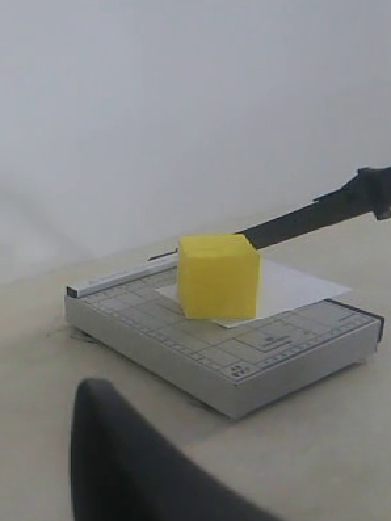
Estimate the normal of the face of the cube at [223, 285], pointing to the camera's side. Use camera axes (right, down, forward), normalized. (0.13, 0.35, -0.93)
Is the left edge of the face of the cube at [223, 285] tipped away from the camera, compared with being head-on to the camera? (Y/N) N
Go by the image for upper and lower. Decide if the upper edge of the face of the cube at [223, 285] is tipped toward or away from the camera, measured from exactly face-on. toward
